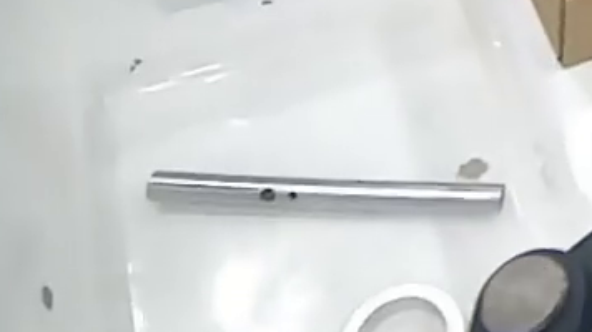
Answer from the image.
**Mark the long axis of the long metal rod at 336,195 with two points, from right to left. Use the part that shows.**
505,198 and 145,188

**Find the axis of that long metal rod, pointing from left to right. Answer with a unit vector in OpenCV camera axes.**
[0.95, 0.13, -0.28]

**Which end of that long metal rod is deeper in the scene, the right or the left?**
the left end

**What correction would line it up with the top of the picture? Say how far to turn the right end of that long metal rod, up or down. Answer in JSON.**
{"turn": "up", "degrees": 2}

